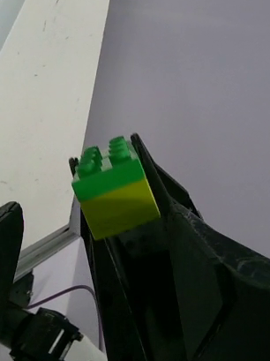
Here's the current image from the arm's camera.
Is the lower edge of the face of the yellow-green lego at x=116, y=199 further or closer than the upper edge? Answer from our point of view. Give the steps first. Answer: Normal (right, down, forward): (0.12, 0.33, -0.94)
Result: further
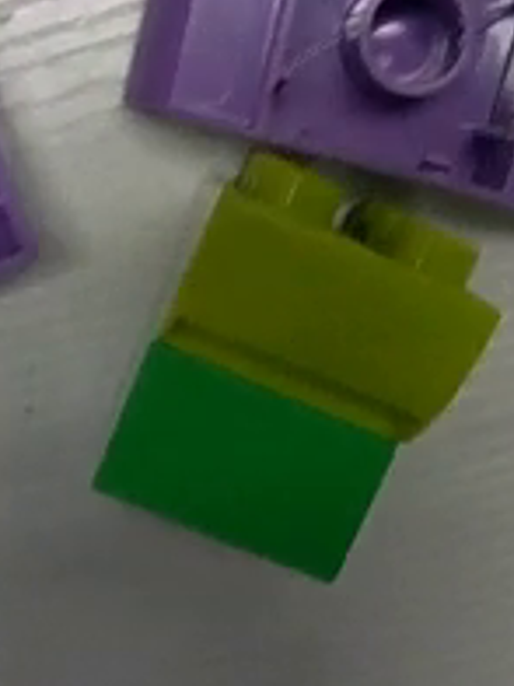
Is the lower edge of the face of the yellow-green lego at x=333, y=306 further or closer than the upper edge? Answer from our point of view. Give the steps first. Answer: Normal (right, down, forward): (-0.16, 0.55, -0.82)
Result: further
